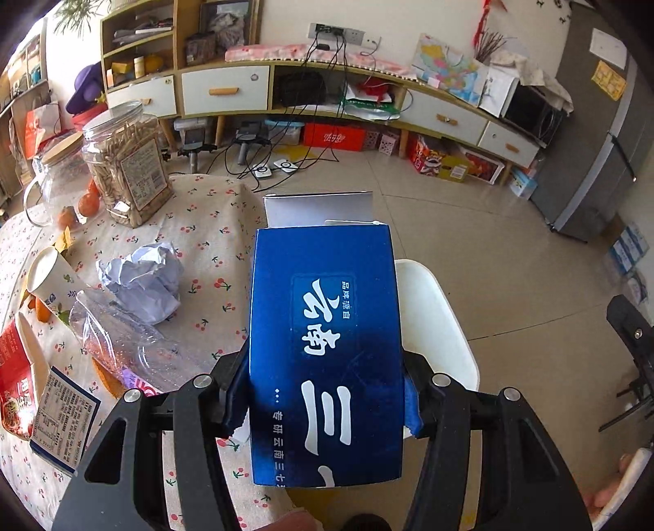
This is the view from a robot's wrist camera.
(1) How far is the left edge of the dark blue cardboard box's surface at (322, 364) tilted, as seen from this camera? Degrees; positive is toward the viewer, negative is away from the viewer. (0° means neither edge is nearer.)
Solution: -1
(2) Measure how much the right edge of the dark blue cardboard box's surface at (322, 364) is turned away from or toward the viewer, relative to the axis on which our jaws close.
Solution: 2° toward the viewer.
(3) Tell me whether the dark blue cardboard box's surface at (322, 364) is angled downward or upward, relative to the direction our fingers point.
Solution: Upward.
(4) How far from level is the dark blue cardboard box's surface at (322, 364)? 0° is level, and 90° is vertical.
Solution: 18°.
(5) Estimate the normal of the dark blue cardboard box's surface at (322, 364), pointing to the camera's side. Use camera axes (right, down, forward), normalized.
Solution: x=0.00, y=-0.37, z=-0.93
